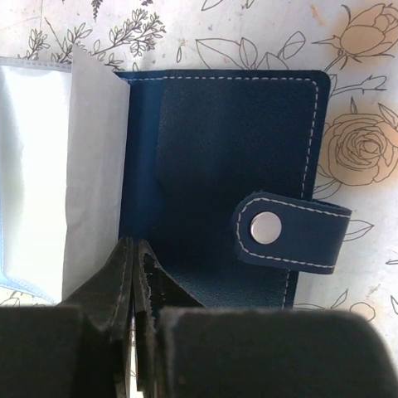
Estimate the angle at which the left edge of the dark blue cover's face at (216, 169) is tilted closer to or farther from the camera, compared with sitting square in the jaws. farther from the camera by 20 degrees
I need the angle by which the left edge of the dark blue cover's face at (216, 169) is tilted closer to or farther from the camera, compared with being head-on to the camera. farther from the camera by 8 degrees
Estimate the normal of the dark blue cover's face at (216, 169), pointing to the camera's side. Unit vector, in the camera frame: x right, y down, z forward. [-0.18, 0.11, -0.98]
